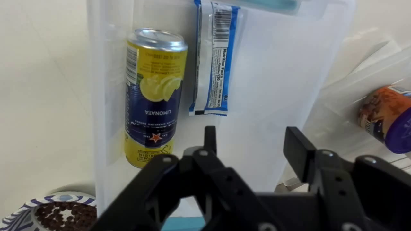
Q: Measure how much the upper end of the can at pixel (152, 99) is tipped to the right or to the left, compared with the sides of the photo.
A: To the right by 7 degrees.
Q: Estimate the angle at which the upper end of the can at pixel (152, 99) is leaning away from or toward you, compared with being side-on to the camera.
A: Toward me by 24 degrees.
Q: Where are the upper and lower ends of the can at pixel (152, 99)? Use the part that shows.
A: (160, 30) and (143, 167)
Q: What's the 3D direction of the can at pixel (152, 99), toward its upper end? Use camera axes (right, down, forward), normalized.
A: (0.21, -0.89, -0.40)
